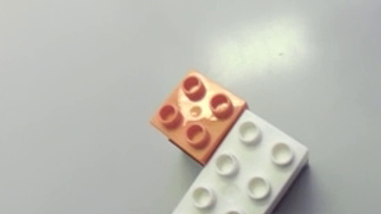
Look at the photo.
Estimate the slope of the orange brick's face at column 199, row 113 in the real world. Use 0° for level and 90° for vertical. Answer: 5°
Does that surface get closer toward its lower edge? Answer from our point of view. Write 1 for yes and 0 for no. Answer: 1
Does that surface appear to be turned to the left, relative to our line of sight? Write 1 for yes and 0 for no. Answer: 1
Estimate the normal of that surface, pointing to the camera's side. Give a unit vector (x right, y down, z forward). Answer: x=-0.27, y=-0.32, z=-0.91
